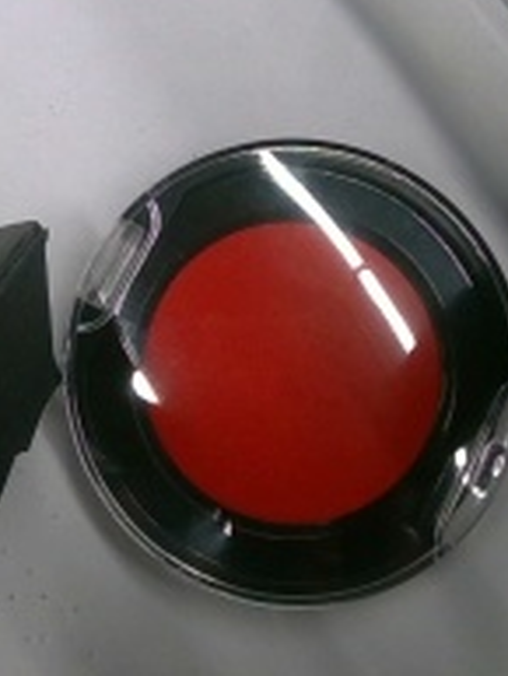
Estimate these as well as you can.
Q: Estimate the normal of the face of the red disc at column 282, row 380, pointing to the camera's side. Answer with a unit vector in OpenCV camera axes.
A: x=0.06, y=-0.03, z=-1.00
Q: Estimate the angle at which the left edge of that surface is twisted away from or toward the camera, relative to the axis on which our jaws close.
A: 1 degree toward the camera
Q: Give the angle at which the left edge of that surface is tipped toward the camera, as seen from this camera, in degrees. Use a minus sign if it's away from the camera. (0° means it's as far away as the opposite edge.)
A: 6
